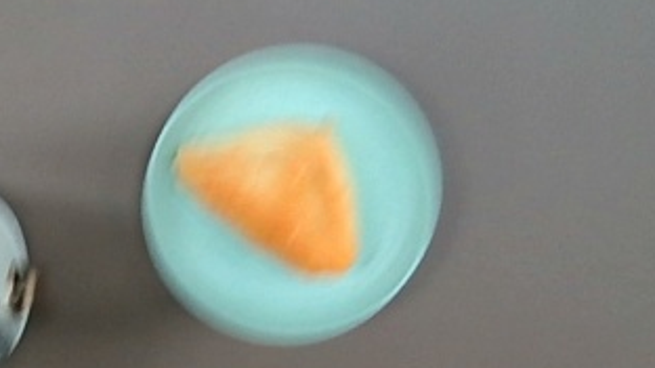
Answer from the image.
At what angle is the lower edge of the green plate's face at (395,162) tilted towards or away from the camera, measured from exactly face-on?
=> Away from the camera by 9°
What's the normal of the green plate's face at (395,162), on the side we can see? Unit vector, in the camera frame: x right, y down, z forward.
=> x=0.02, y=0.17, z=-0.98
